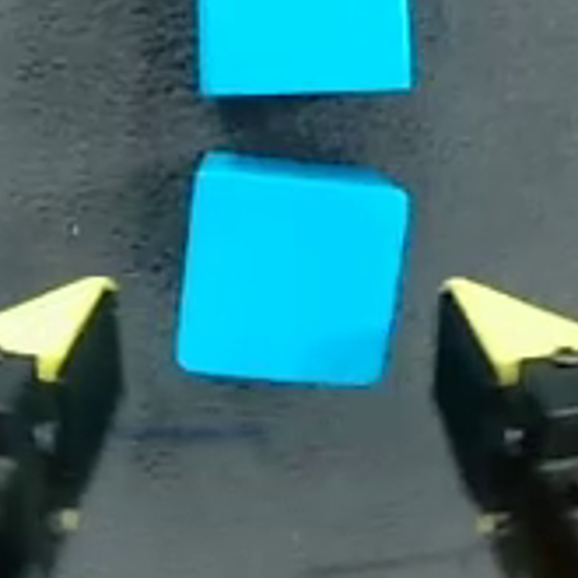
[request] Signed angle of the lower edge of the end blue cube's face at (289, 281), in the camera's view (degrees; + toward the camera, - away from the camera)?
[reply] -15
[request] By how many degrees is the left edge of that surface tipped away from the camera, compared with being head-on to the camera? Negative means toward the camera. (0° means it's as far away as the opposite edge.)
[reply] -3
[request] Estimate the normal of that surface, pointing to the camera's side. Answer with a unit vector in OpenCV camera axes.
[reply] x=0.06, y=0.28, z=-0.96
